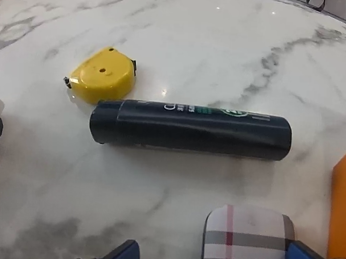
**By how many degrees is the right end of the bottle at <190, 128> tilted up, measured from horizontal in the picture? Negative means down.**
-5

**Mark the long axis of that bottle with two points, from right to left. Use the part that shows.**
<291, 140> and <89, 122>

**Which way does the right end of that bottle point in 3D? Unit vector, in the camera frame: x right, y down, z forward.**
[1.00, 0.09, -0.02]

